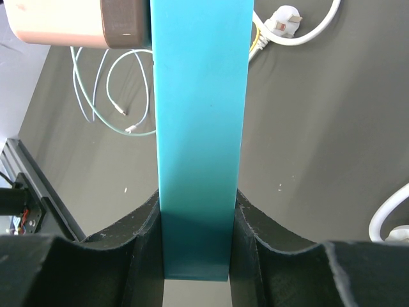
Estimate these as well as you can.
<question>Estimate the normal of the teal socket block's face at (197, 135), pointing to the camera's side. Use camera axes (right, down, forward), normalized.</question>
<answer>(0.00, 0.35, -0.94)</answer>
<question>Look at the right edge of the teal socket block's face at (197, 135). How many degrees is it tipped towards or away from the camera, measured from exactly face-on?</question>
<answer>2° towards.</answer>
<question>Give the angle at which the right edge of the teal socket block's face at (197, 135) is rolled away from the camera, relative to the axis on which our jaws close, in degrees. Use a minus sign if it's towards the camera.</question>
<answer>-1</answer>
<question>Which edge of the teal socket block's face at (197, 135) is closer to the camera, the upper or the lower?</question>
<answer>Upper.</answer>
